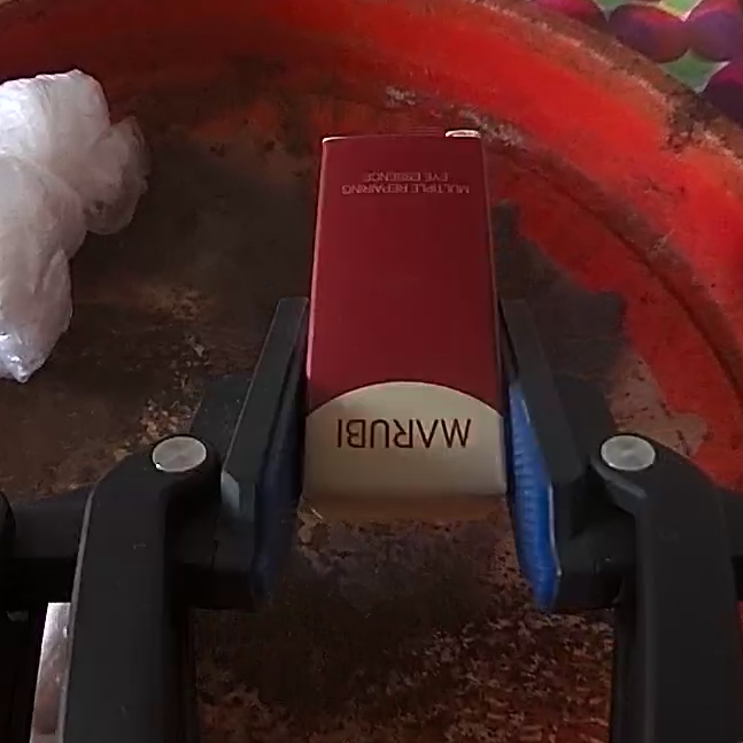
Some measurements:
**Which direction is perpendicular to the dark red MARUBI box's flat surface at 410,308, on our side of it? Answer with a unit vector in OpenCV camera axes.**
[-0.05, -0.30, -0.95]

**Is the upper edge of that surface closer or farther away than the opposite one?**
Farther away

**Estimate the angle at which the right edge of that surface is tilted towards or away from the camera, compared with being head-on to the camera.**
0 deg

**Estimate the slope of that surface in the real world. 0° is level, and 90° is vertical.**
3 deg

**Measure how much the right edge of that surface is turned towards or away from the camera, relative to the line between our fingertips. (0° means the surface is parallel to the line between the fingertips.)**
1 deg towards

